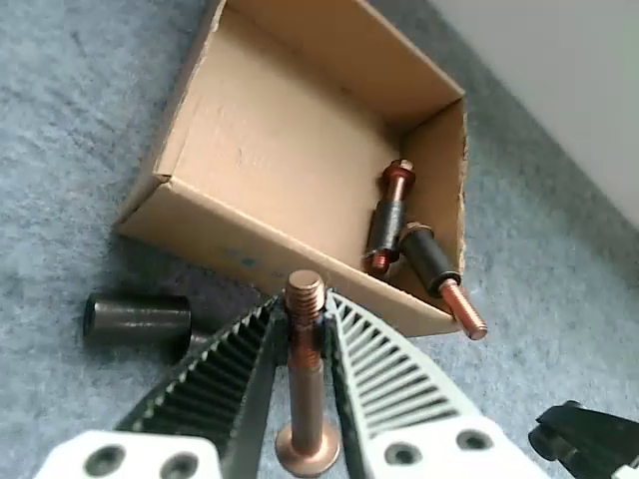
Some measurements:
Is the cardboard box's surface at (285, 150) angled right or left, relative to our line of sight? right
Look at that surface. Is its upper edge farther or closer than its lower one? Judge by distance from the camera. farther
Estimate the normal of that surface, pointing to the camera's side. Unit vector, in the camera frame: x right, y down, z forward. [0.59, -0.28, -0.76]
